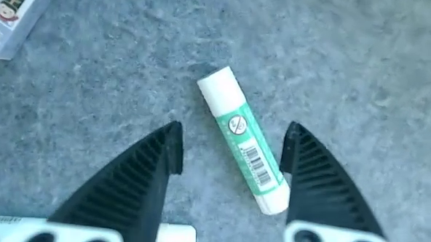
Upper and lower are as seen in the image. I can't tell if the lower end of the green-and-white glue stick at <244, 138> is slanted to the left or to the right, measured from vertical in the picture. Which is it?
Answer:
To the right.
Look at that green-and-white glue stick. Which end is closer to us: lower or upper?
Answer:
The upper end.
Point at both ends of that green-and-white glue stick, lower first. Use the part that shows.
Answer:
<279, 213> and <213, 73>
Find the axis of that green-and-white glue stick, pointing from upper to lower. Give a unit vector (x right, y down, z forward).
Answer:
[0.42, 0.89, 0.17]
